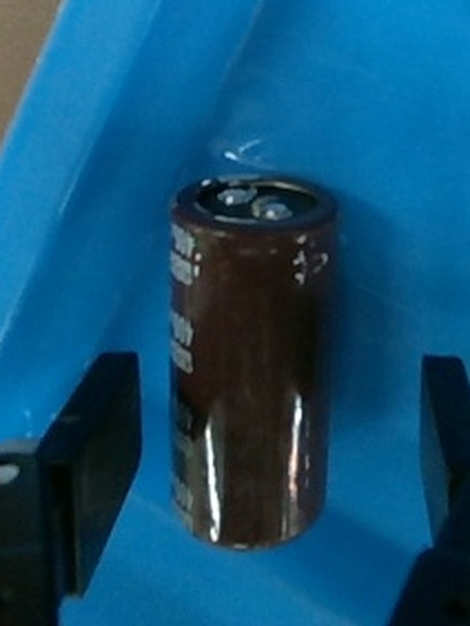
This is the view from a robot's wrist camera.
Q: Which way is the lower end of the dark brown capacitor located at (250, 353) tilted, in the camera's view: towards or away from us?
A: Away from us.
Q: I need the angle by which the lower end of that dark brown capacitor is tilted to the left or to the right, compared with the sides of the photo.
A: To the left by 1°.
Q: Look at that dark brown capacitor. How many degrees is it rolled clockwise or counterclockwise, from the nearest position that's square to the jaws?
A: Clockwise by 3°.
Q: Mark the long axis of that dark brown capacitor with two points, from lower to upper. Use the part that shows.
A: (246, 547) and (253, 178)
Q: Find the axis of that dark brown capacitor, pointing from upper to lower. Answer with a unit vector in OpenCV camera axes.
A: (0.00, 0.90, 0.44)
